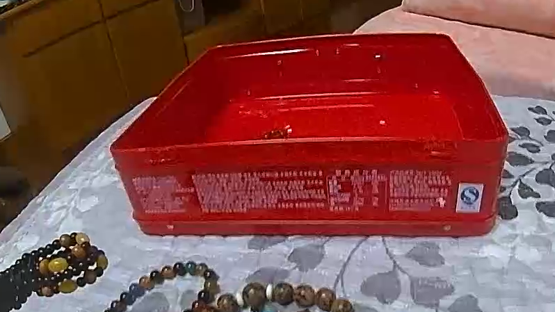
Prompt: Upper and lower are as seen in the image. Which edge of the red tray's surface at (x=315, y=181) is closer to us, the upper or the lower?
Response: Upper.

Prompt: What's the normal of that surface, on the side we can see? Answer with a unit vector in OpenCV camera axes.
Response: (-0.18, 0.50, -0.85)

